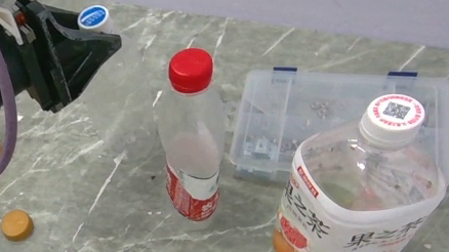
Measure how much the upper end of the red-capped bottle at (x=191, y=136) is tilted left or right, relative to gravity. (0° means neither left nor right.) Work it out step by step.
Ends: upper (x=190, y=48); lower (x=192, y=220)
Axis, lower to upper (right, down, forward): x=0.02, y=-0.75, z=-0.66
Up: x=0.02, y=-0.63, z=-0.77
Result: right by 1°

